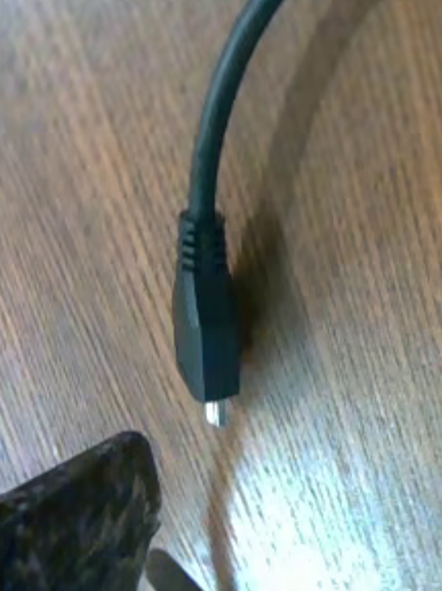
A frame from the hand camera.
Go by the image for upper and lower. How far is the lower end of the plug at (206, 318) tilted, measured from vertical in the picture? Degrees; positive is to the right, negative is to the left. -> 6
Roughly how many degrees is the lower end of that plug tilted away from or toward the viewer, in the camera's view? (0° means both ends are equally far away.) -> 20 degrees away
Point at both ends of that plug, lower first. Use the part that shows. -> (218, 426) and (195, 212)
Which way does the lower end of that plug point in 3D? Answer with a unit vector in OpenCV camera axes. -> [0.10, 0.94, 0.31]
